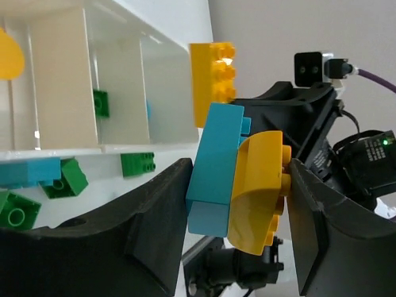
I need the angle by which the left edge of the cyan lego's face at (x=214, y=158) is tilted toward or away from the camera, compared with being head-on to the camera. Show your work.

Normal (right, down, forward): (-0.05, -0.70, -0.72)
Result: 1° away

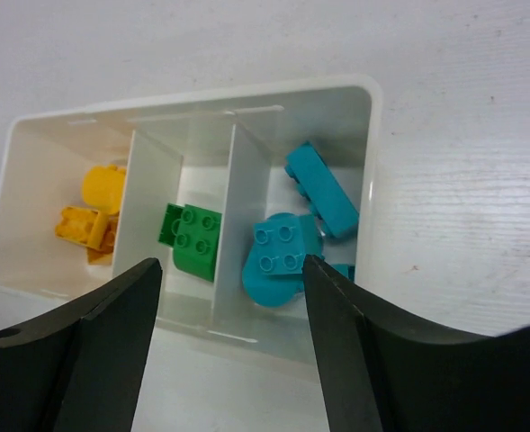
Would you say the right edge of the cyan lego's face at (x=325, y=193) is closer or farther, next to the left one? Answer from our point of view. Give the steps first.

Normal (right, down, forward): (-0.37, -0.14, -0.92)
Result: Closer

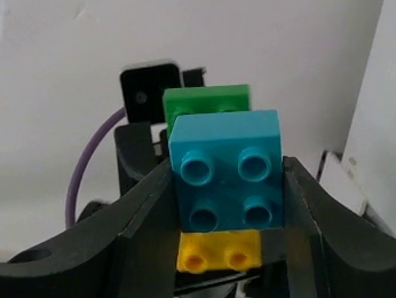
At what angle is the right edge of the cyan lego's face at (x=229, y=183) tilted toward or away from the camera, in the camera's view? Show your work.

Normal (right, down, forward): (-0.12, 0.42, -0.90)
Result: 4° toward

